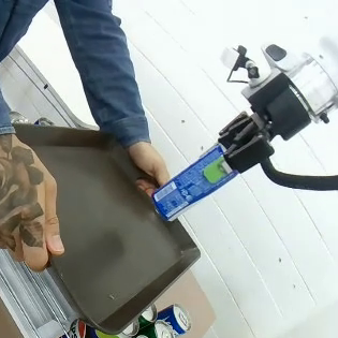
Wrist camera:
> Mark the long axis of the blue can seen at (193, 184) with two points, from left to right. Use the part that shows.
(156, 210) and (230, 158)
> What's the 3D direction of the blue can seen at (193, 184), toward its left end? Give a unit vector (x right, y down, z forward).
(-0.77, 0.58, 0.28)
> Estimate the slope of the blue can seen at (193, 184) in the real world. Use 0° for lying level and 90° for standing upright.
89°
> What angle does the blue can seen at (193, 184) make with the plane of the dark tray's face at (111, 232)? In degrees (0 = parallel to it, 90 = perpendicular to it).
89°
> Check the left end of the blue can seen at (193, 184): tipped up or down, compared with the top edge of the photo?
Down
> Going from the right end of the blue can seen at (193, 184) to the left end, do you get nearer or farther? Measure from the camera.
Farther
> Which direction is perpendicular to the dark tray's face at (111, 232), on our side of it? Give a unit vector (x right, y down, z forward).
(0.77, -0.59, -0.27)
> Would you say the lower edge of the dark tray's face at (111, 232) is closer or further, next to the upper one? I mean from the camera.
Closer
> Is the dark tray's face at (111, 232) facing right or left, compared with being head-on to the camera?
Right
